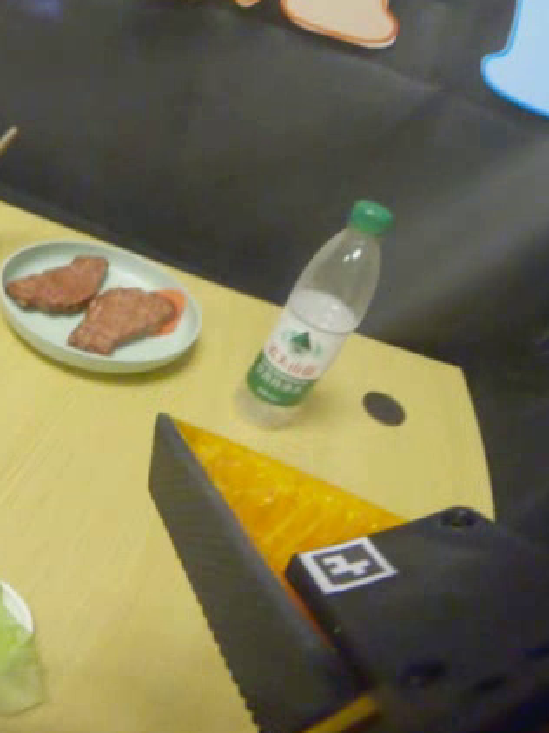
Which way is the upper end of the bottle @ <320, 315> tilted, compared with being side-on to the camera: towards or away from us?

towards

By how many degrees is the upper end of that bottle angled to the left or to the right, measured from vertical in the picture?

right by 29°

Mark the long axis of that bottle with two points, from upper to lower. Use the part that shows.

<375, 203> and <253, 423>

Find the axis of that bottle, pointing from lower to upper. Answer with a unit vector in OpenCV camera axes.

(0.40, -0.78, -0.49)

